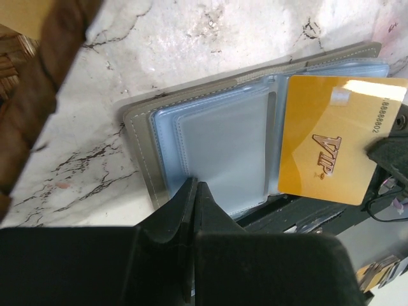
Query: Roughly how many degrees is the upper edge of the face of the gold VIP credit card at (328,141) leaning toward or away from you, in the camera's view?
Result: toward by 30 degrees
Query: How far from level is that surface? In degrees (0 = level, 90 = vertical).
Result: 42 degrees
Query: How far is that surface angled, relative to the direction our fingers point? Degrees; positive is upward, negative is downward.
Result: 15
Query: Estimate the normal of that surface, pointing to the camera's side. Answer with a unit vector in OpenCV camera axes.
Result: x=-0.33, y=0.54, z=-0.78
